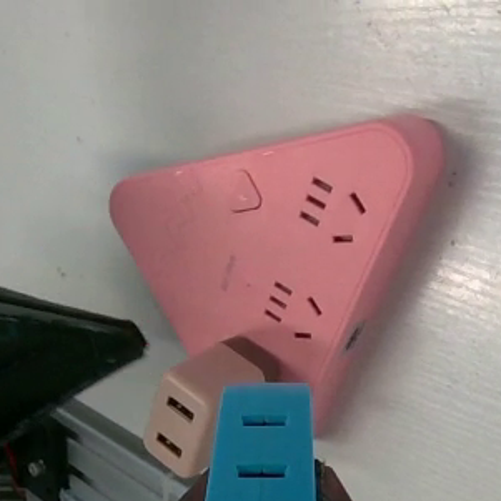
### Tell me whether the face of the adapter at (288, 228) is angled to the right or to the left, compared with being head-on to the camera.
left

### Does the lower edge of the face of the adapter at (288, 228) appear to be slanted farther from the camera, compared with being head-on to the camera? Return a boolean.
true

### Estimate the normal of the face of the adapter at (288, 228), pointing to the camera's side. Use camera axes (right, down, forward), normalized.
x=-0.68, y=0.20, z=-0.71

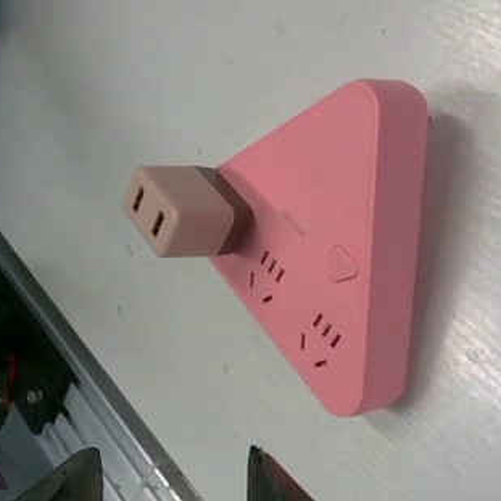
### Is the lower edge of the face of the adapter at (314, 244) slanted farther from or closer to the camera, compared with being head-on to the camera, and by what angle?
5° farther

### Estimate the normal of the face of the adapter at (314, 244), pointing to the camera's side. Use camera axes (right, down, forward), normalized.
x=-0.74, y=0.08, z=-0.67

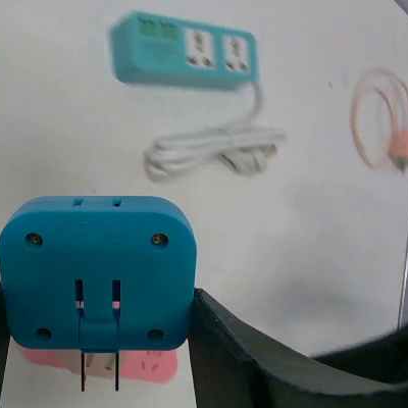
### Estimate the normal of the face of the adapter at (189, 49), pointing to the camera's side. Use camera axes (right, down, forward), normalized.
x=0.69, y=-0.03, z=-0.72

